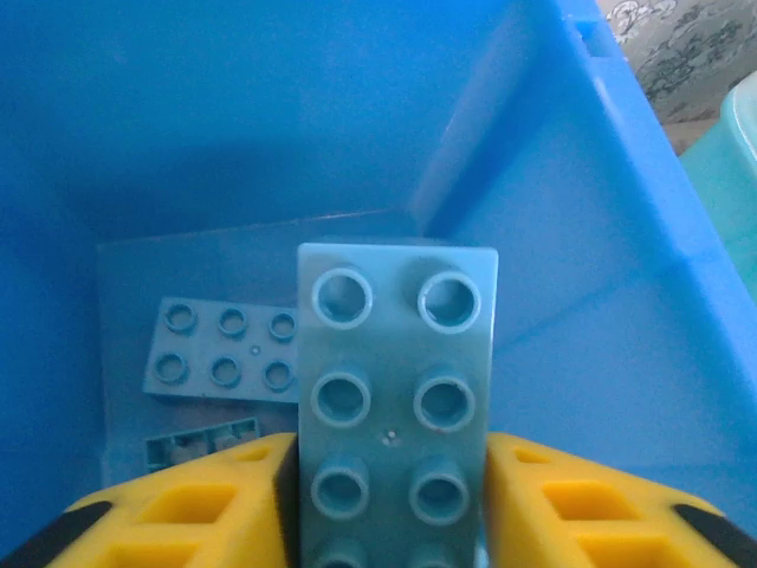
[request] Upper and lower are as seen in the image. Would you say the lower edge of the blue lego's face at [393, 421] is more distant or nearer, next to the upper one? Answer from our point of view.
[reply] more distant
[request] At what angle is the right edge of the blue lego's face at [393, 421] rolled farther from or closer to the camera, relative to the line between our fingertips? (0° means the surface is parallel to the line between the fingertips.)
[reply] 0 degrees
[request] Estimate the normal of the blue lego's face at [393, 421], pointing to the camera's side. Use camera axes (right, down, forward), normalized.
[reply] [-0.02, 0.10, -0.99]
